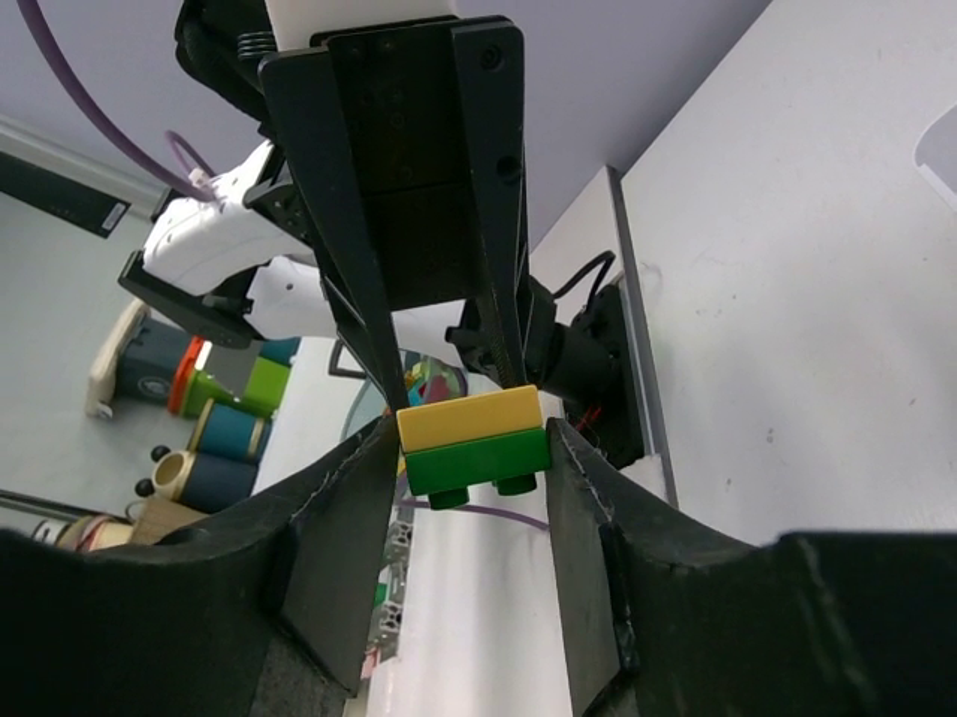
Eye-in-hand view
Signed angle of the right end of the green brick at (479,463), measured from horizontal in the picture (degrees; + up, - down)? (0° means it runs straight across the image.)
11
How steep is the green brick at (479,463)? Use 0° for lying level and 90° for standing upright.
54°
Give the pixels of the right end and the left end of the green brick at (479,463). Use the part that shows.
(549,449) and (408,477)
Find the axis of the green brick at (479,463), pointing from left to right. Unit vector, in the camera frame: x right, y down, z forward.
x=0.98, y=-0.19, z=0.01
